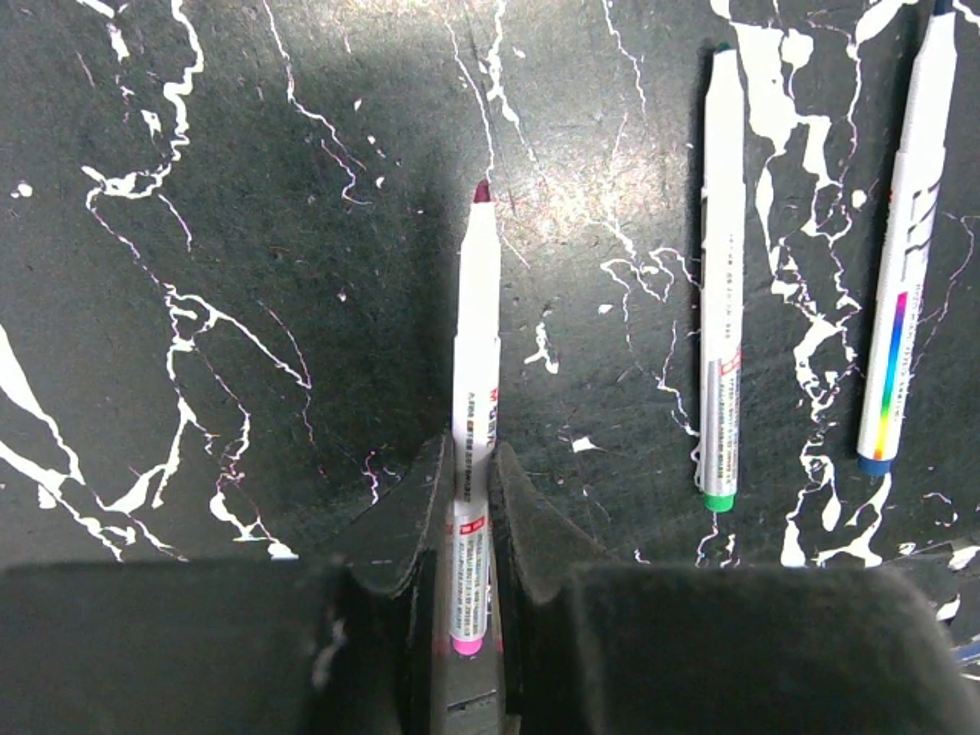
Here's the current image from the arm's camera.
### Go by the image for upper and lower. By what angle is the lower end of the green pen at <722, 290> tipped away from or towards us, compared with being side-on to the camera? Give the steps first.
Ends: lower <717, 512>; upper <725, 48>
Axis, upper to lower (right, down, forward): x=0.15, y=0.89, z=0.43
Result: Away from us by 23°.

